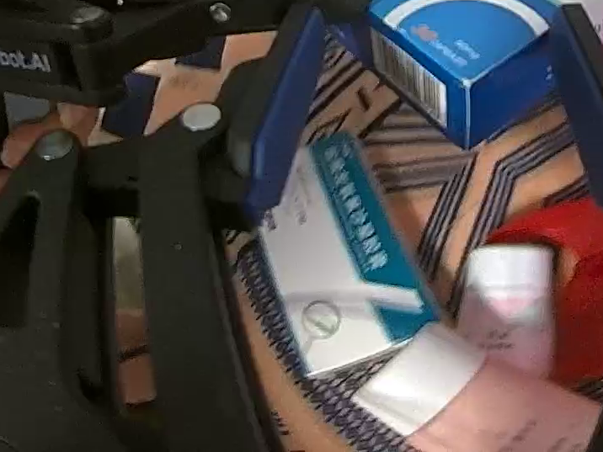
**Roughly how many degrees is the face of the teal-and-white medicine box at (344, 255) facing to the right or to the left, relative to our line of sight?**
25° to the left.

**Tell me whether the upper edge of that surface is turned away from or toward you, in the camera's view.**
Away from me.

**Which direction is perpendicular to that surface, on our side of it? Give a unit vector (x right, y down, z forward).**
(-0.46, -0.32, -0.83)

